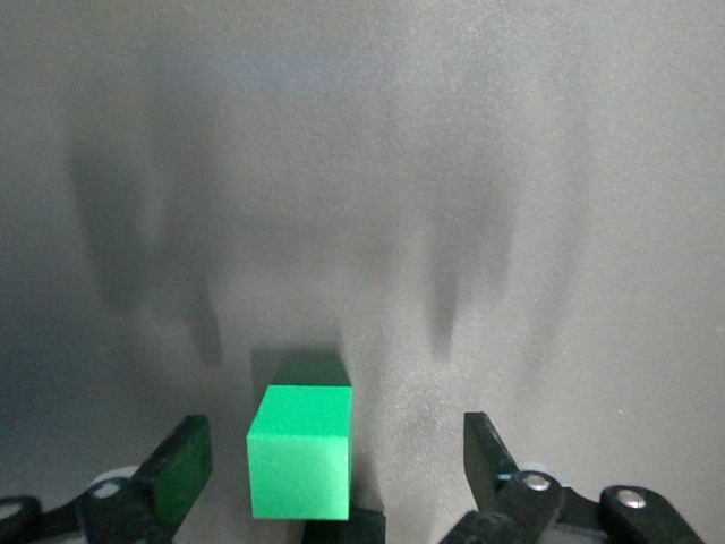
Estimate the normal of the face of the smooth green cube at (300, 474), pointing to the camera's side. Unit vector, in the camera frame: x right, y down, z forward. x=0.00, y=0.18, z=-0.98
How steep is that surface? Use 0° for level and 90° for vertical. 5°
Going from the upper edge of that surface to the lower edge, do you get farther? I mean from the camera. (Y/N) Y
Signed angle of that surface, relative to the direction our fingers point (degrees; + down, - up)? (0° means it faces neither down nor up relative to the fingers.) 6
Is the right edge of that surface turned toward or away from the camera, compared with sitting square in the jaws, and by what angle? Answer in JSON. {"direction": "away", "degrees": 1}
